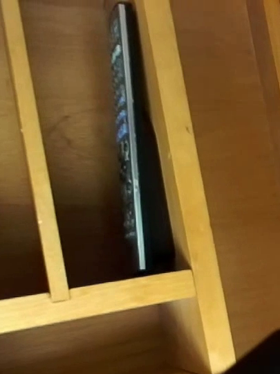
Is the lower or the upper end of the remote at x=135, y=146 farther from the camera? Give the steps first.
Ends: upper x=115, y=3; lower x=154, y=273
Axis, lower to upper (right, down, forward): [-0.11, -0.97, 0.20]
Result: upper
